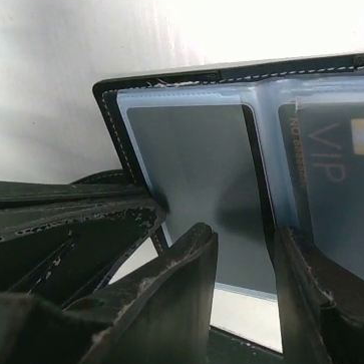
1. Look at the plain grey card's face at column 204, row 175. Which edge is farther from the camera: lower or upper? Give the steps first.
Normal (right, down, forward): x=-0.53, y=0.51, z=-0.68
Result: the lower edge
